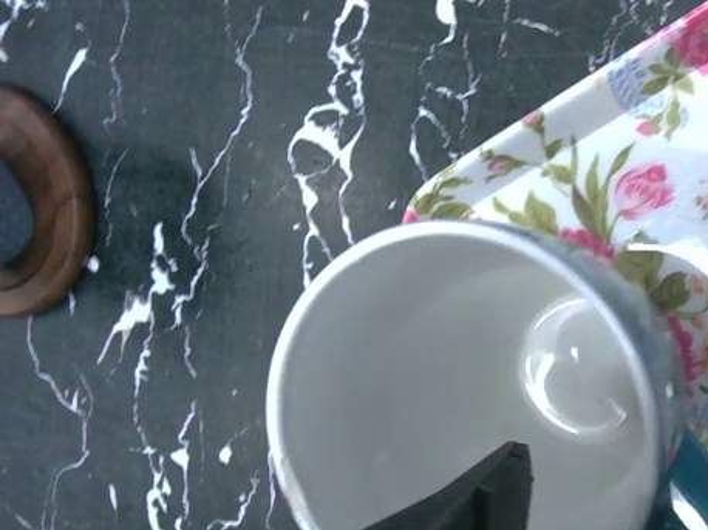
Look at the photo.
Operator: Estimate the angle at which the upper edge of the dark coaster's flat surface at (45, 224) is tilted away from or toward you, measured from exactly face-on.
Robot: away by 1°
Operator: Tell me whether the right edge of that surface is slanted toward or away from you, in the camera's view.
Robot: toward
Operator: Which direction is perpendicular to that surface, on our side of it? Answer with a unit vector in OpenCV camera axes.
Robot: x=-0.56, y=0.00, z=-0.83
